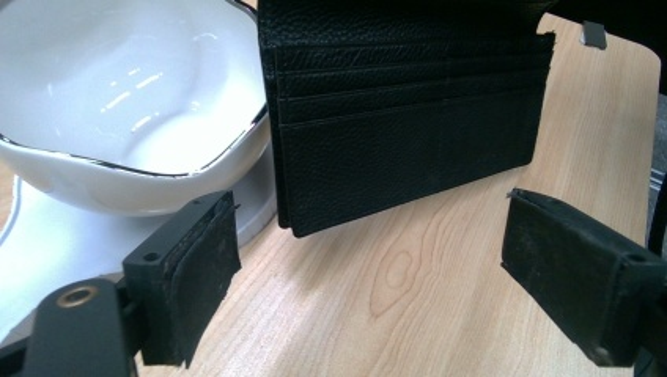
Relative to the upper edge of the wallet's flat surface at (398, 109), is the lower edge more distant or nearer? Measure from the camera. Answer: More distant
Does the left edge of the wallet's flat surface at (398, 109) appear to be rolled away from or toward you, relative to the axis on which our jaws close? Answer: Toward
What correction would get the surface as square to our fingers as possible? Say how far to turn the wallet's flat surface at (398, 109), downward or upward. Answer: Turn it 3 deg up
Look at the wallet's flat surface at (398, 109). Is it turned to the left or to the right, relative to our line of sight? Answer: Right
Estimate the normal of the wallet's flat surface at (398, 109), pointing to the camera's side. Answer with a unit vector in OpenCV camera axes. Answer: [0.48, 0.30, -0.83]
